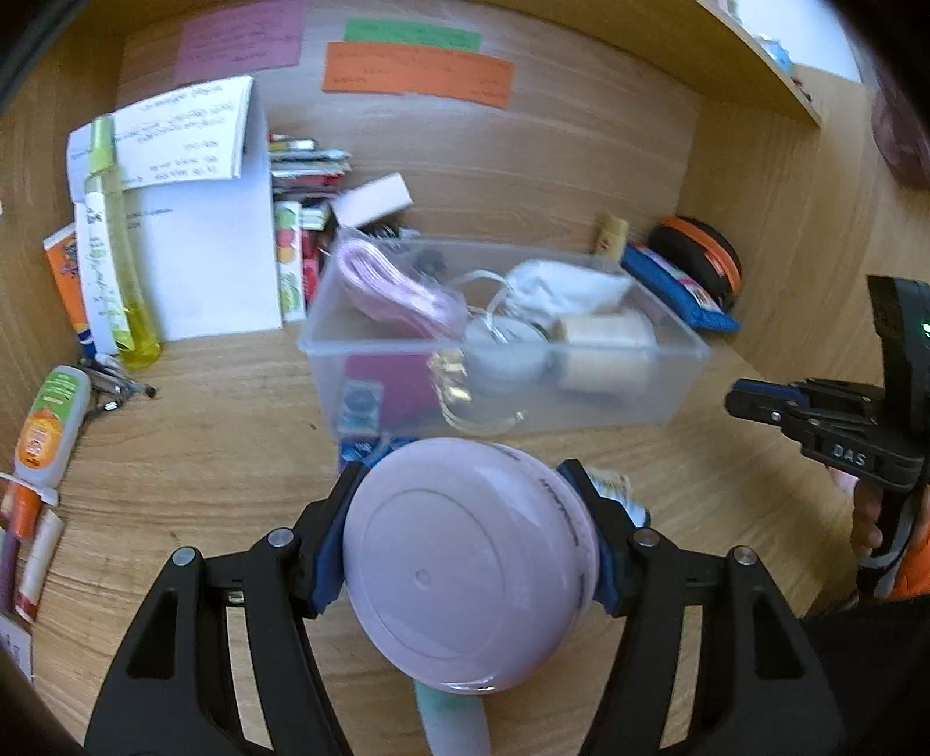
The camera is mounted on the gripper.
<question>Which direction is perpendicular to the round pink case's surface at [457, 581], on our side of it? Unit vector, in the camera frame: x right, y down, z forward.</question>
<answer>(-0.41, -0.22, -0.89)</answer>
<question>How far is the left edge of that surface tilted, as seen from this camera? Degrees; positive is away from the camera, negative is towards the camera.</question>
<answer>26</answer>
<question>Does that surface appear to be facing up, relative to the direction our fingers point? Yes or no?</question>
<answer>yes</answer>
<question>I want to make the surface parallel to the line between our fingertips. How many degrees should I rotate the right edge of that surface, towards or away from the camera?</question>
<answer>turn it 25 deg away from the camera</answer>
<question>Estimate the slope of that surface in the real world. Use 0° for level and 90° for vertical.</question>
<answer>48 deg</answer>
